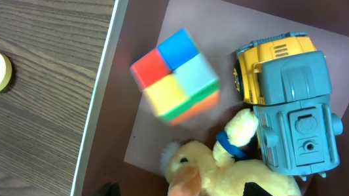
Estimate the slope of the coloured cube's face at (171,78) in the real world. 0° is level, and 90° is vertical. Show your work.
Normal (right, down, forward): x=-0.10, y=-0.08, z=-0.99
Up: x=-0.19, y=0.07, z=-0.98
Result: 10°
